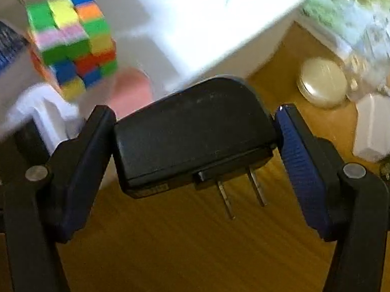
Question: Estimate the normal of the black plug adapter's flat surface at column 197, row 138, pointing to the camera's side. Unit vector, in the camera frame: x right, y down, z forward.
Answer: x=0.00, y=-0.25, z=-0.97

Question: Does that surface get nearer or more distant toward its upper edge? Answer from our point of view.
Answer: More distant

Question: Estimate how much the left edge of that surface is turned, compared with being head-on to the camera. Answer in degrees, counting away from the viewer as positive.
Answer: 0

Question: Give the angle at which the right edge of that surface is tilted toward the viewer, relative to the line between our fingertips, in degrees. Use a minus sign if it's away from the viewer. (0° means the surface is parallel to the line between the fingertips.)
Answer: 0

